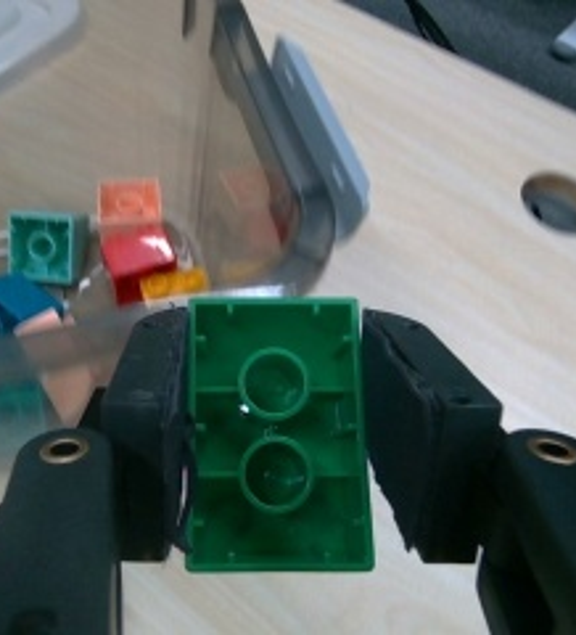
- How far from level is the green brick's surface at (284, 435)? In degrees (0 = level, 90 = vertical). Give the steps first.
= Normal (right, down, forward): [0.09, -0.26, -0.96]
Up: [0.15, -0.49, -0.86]
Result: 15 degrees
